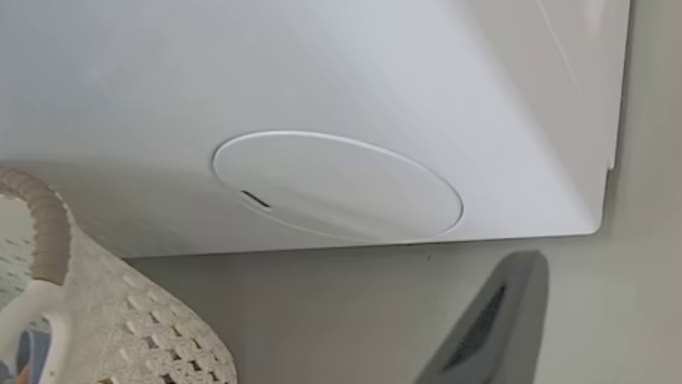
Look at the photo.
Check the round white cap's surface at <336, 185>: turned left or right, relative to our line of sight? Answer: Left.
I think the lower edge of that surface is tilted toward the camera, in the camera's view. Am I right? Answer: No.
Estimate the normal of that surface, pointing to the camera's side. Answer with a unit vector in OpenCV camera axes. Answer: (-0.22, 0.89, -0.41)
